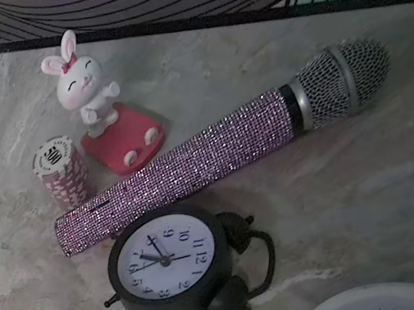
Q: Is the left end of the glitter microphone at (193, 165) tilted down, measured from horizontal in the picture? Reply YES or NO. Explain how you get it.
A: Ends: left (59, 242); right (388, 55)
Result: YES
